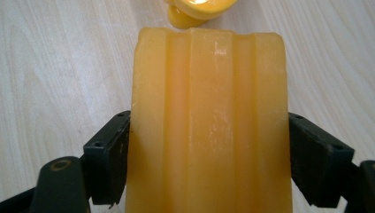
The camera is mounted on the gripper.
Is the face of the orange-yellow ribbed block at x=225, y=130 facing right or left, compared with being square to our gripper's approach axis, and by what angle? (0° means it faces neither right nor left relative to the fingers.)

right by 2 deg

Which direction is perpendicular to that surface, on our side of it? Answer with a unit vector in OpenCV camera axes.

[0.05, -0.10, -0.99]

